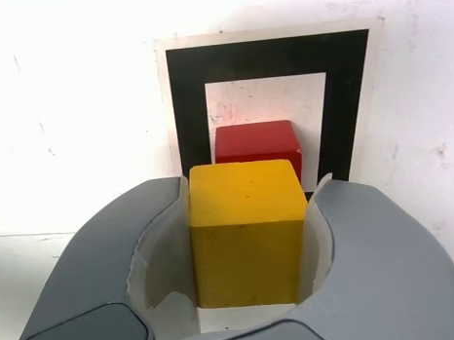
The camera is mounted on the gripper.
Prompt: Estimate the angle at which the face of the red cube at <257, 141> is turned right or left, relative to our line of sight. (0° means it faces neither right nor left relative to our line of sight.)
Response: 6° left

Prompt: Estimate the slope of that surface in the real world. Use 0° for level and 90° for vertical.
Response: 90°

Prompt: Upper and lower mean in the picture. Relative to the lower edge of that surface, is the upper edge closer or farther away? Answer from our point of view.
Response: farther away

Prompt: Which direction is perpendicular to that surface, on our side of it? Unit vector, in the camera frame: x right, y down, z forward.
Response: x=-0.08, y=-0.88, z=-0.48

